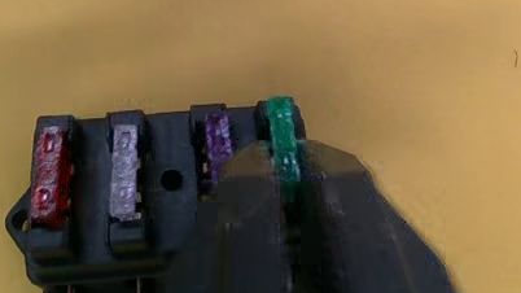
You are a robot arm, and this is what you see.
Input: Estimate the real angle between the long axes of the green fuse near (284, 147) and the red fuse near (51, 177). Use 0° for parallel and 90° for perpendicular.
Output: 19°
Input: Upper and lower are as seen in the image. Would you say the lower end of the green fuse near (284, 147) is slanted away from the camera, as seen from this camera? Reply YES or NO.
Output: NO
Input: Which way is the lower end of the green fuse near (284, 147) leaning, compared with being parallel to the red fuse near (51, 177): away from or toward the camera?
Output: toward
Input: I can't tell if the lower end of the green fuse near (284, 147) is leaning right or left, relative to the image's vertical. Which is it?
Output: right
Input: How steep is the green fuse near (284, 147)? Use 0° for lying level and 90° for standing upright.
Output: 20°
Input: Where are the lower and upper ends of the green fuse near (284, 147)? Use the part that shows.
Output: (292, 198) and (277, 97)
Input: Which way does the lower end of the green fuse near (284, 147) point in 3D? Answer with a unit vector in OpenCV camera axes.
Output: (0.07, 0.73, -0.68)
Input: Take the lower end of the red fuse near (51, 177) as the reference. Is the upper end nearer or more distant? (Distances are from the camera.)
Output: more distant
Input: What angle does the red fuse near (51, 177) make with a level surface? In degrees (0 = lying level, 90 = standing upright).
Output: 3°
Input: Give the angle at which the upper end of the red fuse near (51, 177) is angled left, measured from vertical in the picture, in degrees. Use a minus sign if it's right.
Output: 1
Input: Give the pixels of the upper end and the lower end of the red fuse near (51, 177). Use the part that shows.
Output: (50, 126) and (52, 229)
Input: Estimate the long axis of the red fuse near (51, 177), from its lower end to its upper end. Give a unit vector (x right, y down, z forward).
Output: (-0.22, -0.87, 0.44)
